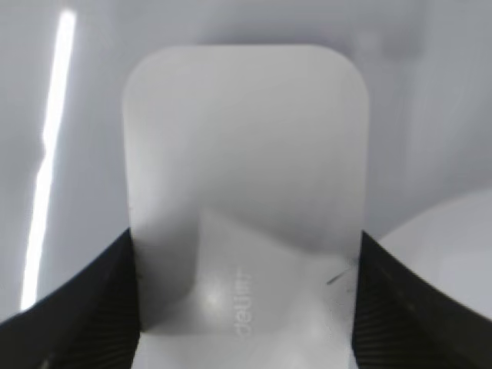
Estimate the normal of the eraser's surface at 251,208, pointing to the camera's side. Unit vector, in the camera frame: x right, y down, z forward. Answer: (-0.05, 0.24, -0.97)
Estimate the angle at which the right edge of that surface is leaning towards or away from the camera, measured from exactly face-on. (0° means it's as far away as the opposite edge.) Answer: 2° towards
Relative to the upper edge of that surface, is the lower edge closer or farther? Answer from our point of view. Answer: farther
